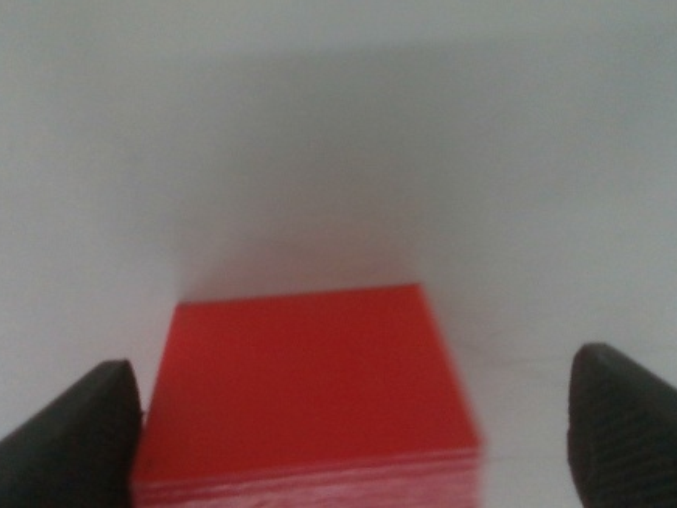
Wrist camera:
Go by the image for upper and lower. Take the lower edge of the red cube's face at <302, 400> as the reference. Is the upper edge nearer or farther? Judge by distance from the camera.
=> Farther.
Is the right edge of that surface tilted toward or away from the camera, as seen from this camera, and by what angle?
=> Toward by 4°.
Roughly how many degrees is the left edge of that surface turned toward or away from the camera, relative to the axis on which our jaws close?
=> Toward by 1°.
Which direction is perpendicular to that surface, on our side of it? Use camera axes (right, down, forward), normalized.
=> [-0.02, -0.87, -0.49]
